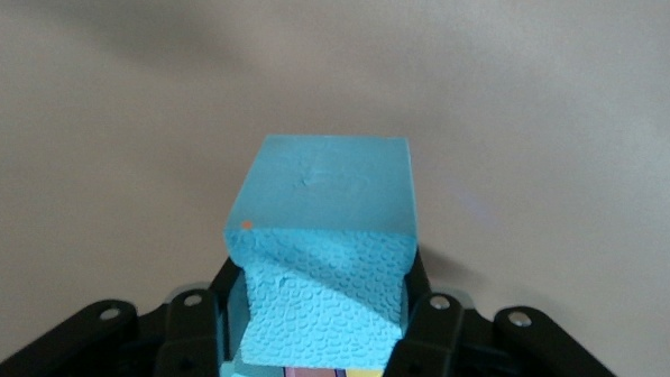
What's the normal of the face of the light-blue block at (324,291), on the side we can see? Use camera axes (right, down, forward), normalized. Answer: [-0.06, 0.53, -0.85]
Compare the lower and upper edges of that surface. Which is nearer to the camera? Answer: Upper
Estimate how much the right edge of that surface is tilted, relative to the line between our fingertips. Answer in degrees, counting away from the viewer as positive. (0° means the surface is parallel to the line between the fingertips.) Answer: -1
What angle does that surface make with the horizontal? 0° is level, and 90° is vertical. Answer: 13 deg
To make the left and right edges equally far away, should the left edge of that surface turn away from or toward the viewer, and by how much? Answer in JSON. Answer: {"turn": "toward", "degrees": 6}
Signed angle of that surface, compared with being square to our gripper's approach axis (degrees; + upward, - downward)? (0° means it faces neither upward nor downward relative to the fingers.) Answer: -17
